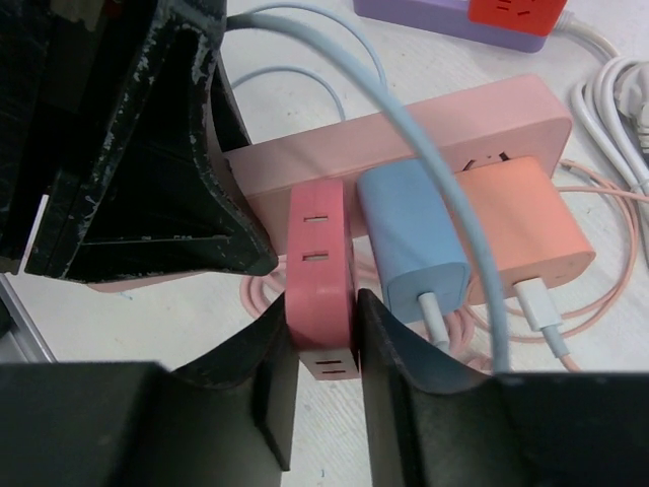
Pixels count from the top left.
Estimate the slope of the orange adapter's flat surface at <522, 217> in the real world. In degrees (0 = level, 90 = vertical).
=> 20°.
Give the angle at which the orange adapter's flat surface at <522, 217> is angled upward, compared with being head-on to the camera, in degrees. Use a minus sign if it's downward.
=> 33
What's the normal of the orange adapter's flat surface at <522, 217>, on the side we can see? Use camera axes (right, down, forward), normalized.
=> [-0.23, -0.49, -0.84]
